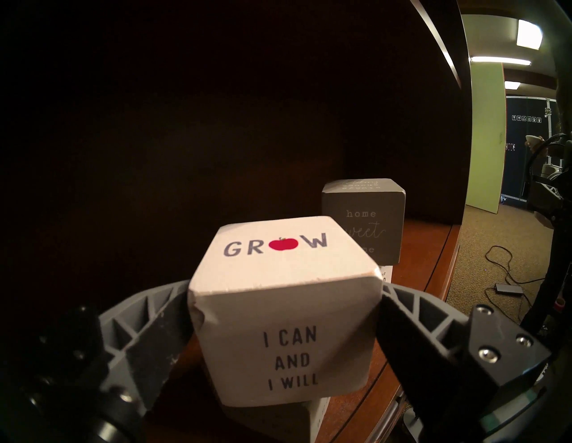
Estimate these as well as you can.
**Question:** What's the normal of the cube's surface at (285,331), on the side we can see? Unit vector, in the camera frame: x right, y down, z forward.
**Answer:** (0.12, 0.27, -0.96)

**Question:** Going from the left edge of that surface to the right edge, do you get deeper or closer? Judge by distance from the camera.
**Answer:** Deeper.

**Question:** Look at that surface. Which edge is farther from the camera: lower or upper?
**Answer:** Lower.

